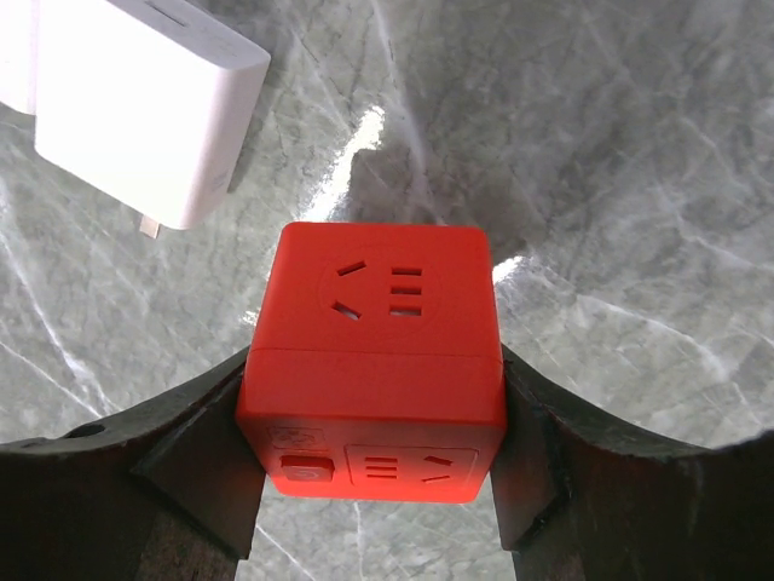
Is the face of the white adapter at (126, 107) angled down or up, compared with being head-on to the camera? down
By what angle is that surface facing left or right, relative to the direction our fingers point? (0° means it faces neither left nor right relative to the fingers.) left by 10 degrees
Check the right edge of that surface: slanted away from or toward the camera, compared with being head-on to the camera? toward the camera
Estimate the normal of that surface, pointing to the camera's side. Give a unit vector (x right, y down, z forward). x=-0.20, y=0.56, z=-0.81
